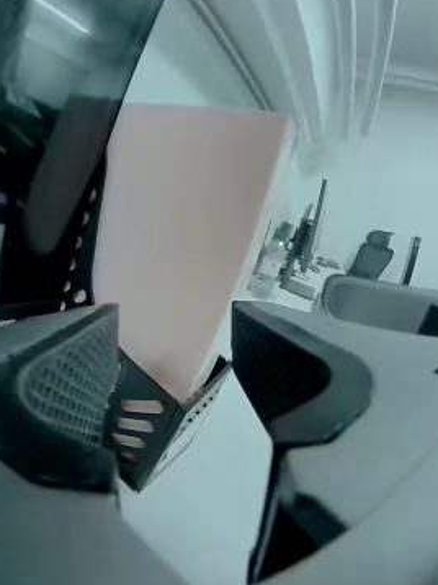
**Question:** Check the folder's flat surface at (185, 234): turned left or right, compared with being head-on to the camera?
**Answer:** Left.

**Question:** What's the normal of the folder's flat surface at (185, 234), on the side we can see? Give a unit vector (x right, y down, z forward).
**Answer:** [-0.33, 0.18, -0.93]

